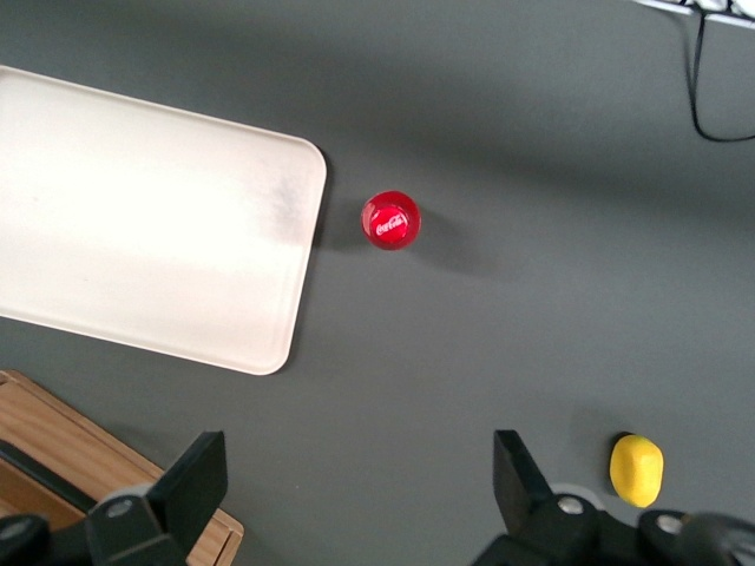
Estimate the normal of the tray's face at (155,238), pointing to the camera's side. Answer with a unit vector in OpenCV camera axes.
(-0.01, 0.16, -0.99)

